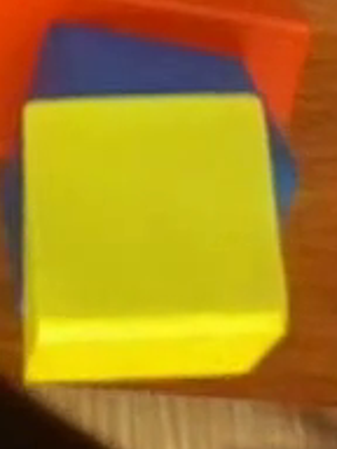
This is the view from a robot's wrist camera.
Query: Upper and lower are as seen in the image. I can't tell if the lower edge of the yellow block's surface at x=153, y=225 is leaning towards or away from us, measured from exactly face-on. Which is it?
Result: towards
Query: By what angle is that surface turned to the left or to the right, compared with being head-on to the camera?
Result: 7 degrees right
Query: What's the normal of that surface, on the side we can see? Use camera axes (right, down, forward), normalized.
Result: [0.11, -0.46, -0.88]
